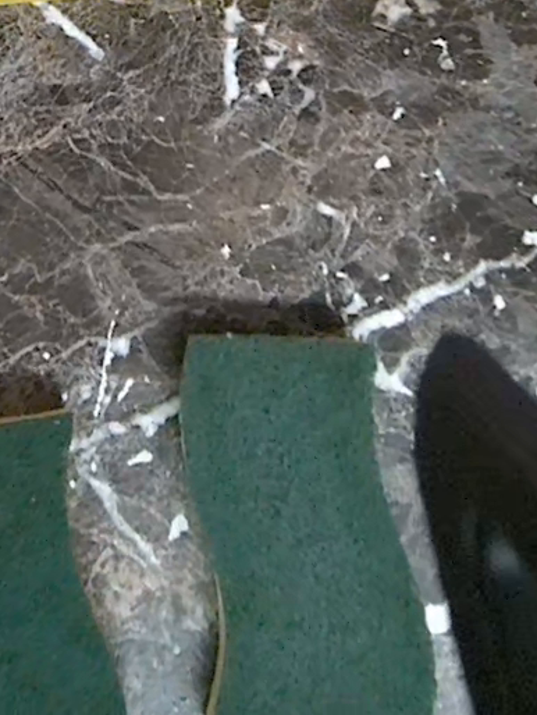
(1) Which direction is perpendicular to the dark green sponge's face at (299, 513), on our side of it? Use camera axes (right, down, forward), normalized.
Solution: (0.19, 0.05, -0.98)
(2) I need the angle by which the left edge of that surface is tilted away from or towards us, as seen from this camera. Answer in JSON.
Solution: {"direction": "towards", "degrees": 12}
